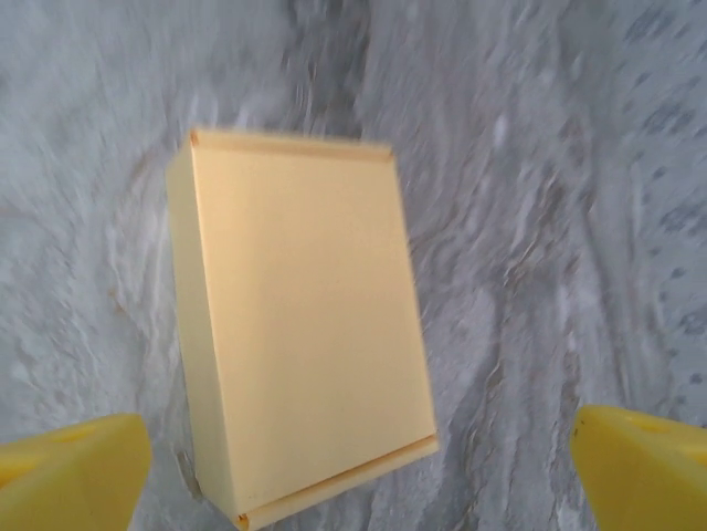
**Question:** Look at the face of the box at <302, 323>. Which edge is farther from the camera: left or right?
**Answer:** The right edge.

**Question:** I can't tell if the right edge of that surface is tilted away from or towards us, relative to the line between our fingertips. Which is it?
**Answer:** Away from us.

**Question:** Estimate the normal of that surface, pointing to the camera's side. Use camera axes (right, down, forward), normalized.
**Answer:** (0.57, -0.18, -0.80)

